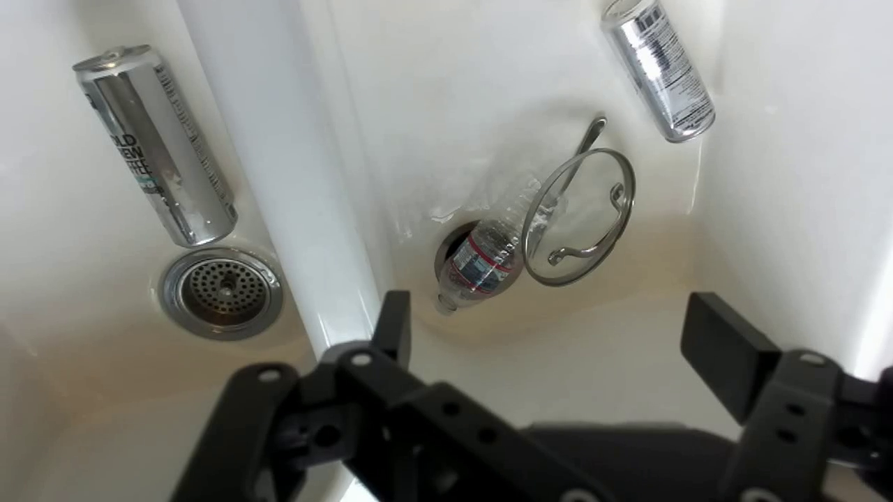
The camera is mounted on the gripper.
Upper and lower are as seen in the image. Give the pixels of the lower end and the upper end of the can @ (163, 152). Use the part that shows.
(211, 242) and (108, 49)
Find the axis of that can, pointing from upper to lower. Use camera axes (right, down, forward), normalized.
x=0.16, y=0.79, z=0.59
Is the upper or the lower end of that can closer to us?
Upper
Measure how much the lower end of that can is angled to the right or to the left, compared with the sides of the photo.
28° right
